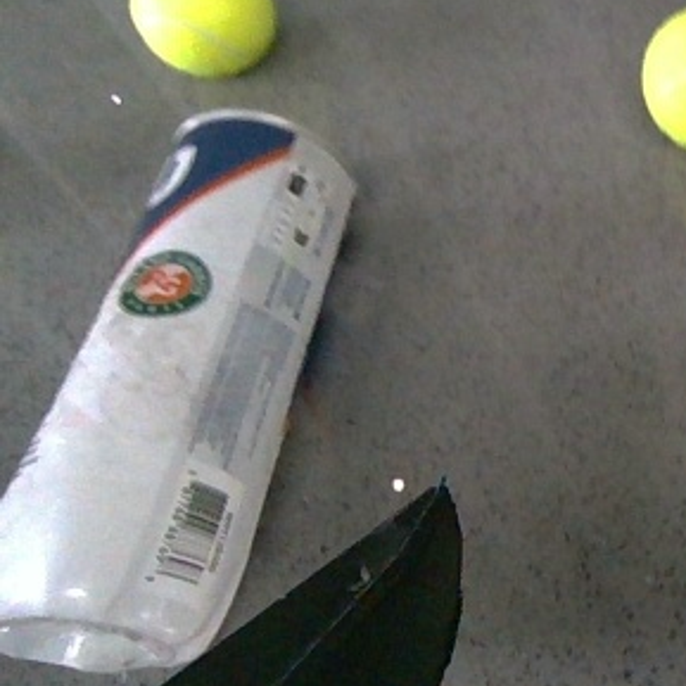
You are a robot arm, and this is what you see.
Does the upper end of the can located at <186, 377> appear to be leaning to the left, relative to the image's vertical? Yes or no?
no
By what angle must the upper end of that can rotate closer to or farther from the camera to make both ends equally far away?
turn it 30° closer to the camera
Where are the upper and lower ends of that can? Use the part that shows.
<271, 115> and <91, 670>
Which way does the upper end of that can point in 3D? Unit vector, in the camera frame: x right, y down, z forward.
(0.16, -0.84, 0.52)
